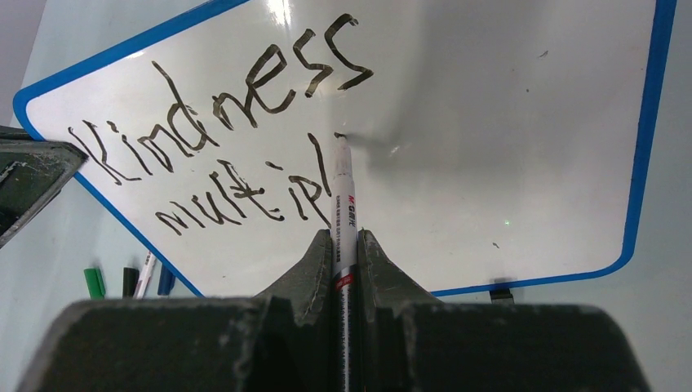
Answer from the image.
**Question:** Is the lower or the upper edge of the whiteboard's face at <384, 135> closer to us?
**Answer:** the upper edge

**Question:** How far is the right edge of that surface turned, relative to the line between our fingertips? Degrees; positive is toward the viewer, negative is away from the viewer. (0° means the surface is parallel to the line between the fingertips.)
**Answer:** 7

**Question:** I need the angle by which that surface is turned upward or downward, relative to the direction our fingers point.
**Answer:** upward by 11 degrees

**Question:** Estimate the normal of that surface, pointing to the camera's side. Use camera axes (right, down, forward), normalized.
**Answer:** x=-0.13, y=0.64, z=-0.76

